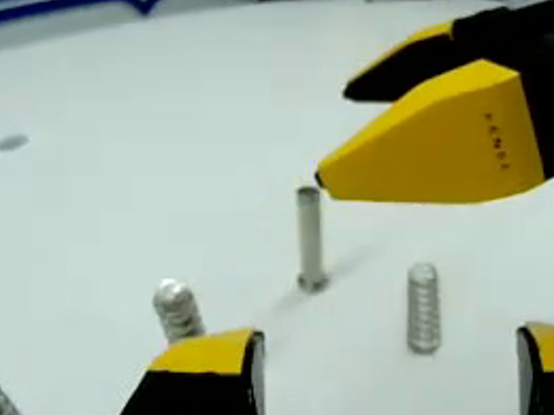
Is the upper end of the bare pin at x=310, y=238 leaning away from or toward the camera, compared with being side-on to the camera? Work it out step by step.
Ends: upper x=308, y=184; lower x=312, y=292
Axis, lower to upper (right, down, forward): (-0.06, -0.84, -0.54)
Result: Toward the camera

